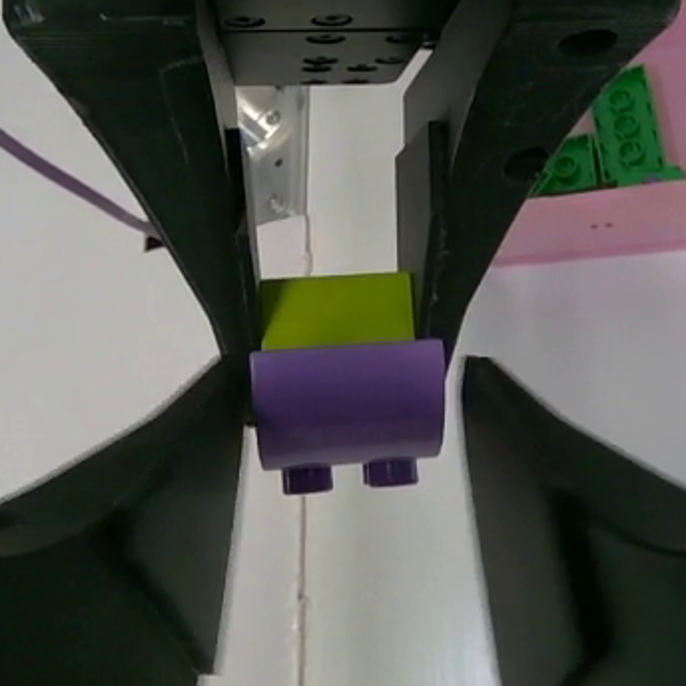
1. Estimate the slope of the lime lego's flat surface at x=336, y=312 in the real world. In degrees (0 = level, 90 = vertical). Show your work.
Normal (right, down, forward): x=0.00, y=-0.27, z=-0.96
Up: x=-0.46, y=-0.24, z=-0.85
Result: 27 degrees
